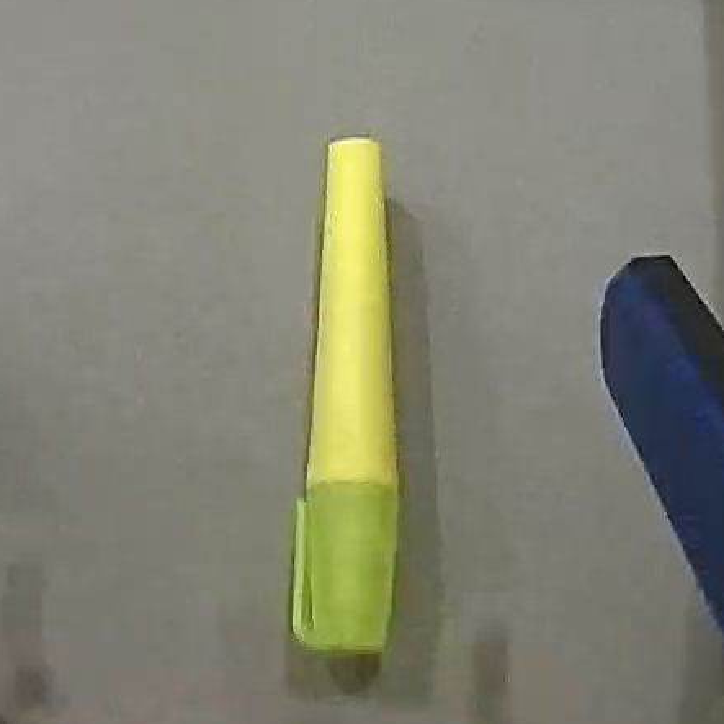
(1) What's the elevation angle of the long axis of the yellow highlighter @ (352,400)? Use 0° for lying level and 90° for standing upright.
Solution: 8 degrees.
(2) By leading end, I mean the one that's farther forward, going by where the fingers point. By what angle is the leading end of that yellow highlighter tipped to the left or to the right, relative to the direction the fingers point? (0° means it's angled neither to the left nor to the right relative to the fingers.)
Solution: To the right by 3 degrees.
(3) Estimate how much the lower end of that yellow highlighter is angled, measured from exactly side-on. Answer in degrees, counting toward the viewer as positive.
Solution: 28
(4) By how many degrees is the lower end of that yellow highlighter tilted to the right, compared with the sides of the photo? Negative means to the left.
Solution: -1
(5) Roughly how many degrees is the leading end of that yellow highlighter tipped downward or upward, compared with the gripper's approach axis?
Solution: Upward by 27 degrees.
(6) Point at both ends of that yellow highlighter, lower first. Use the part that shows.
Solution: (345,660) and (356,136)
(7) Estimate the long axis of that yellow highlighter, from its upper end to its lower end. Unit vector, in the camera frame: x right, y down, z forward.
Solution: [-0.01, 0.88, -0.47]
